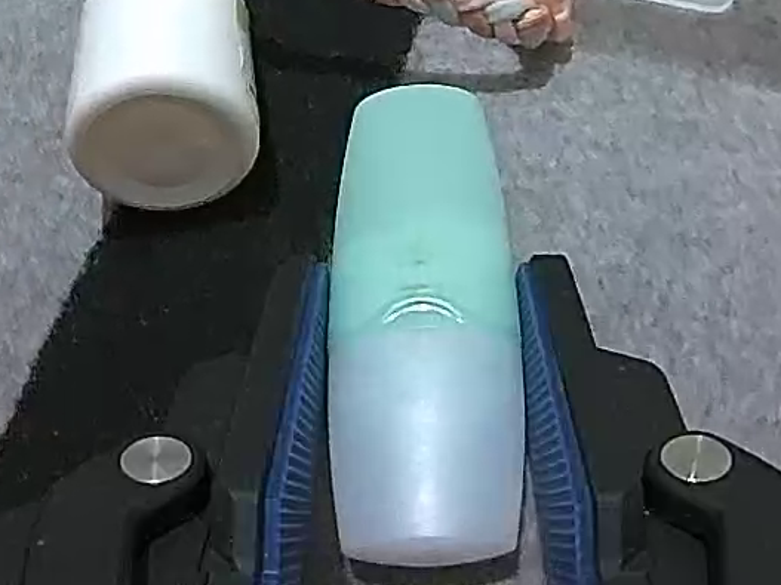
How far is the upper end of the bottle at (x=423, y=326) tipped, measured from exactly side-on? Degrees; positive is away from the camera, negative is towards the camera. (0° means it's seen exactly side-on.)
24
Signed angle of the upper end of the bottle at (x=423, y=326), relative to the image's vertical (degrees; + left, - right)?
1
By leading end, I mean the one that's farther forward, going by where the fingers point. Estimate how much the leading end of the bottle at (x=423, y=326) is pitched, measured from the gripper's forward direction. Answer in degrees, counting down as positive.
-37
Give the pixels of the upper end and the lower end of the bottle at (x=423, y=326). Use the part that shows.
(x=419, y=85) and (x=426, y=566)
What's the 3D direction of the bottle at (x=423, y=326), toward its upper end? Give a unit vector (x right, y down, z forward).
[0.01, -0.91, 0.41]
